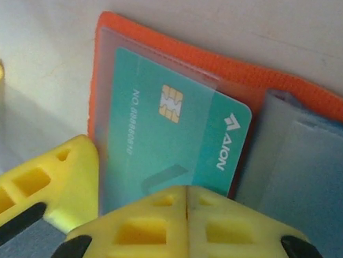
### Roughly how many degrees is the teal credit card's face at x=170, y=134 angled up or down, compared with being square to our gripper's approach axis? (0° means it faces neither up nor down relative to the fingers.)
up by 10°

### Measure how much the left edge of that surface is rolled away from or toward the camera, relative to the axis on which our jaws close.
away from the camera by 35°

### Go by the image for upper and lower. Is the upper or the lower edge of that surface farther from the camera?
the lower edge

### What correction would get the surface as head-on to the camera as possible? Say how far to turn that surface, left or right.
turn it right by 41°

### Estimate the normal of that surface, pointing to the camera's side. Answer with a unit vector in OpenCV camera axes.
[-0.61, 0.33, -0.72]

